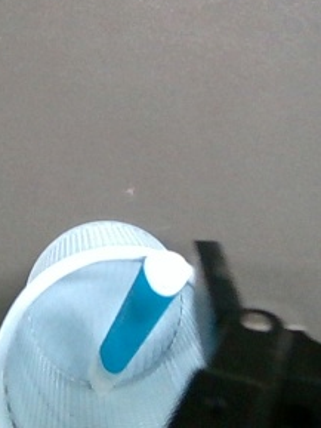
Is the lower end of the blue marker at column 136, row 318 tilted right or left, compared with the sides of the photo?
Left.
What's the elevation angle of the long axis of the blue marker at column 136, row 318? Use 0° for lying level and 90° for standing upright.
52 degrees.
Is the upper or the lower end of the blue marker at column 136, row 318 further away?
The lower end.
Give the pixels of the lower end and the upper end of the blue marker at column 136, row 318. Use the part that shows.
column 94, row 388 and column 175, row 252
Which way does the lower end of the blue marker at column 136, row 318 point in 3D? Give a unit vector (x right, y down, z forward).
[-0.25, 0.49, 0.84]
